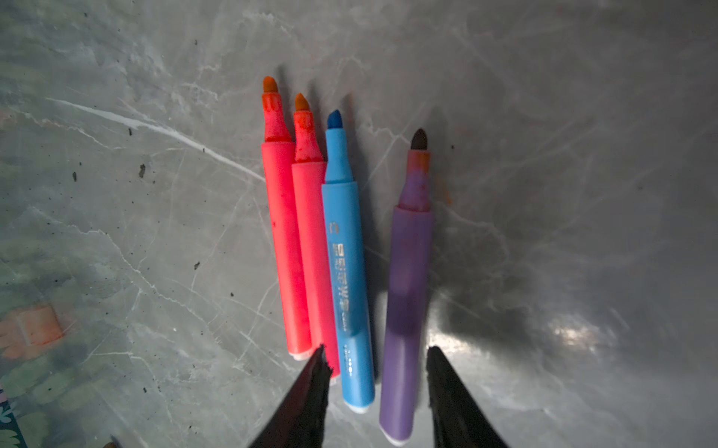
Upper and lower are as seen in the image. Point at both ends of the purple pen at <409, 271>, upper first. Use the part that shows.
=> <421, 129> and <394, 445>
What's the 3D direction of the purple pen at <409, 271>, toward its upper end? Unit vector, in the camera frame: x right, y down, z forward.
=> x=0.05, y=-0.97, z=-0.22
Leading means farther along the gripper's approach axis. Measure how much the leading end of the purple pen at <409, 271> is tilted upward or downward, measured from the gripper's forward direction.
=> 74° upward
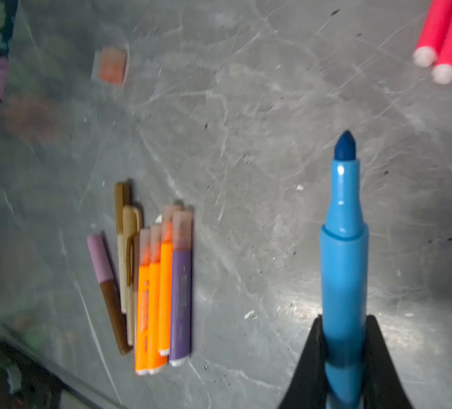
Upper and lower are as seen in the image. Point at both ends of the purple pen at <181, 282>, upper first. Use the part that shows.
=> <182, 210> and <180, 365>
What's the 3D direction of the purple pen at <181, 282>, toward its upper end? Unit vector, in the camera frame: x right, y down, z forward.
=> x=-0.01, y=-0.99, z=0.12
